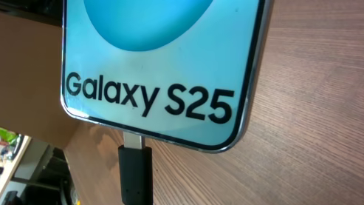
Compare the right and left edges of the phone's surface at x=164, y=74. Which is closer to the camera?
Right.
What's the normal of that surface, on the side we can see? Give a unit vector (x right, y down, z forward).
(-0.39, 0.03, -0.92)
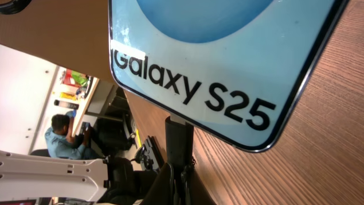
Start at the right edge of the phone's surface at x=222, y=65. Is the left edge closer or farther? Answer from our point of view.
Farther.
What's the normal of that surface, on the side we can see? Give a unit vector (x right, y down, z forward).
(-0.55, 0.29, -0.78)
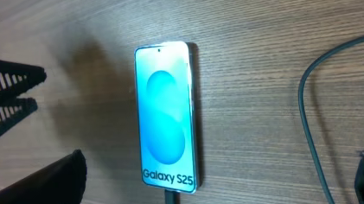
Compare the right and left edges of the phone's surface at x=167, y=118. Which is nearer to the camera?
Right.
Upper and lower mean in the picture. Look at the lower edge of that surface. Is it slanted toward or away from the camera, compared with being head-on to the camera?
Away.
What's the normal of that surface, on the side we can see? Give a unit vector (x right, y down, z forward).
(-0.58, 0.12, -0.80)
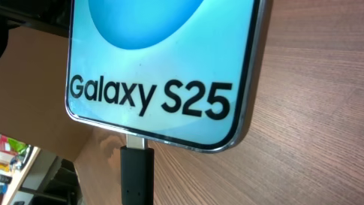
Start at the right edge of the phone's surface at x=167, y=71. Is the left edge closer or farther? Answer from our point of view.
Farther.
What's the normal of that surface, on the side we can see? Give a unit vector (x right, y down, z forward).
(-0.49, -0.06, -0.87)
